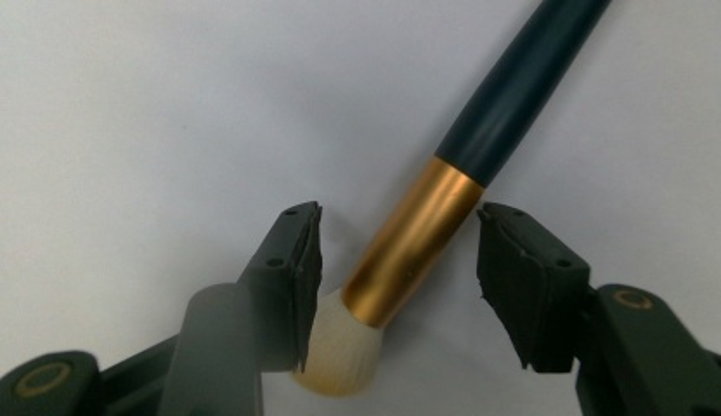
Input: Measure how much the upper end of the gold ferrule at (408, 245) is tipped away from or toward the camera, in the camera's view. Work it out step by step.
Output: Ends: upper (459, 172); lower (357, 318)
Axis, lower to upper (right, down, forward): (0.55, -0.82, -0.13)
Result: 8 degrees toward
